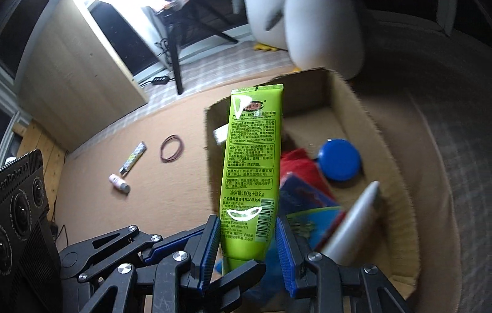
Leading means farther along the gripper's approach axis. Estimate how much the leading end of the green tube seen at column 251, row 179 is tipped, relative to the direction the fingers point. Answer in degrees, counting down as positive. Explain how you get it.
Ends: upper column 259, row 82; lower column 243, row 275
Axis, lower to upper (right, down, forward): [0.09, -0.95, 0.31]
Fingers: [0.00, -0.18, 0.98]
Result: -62
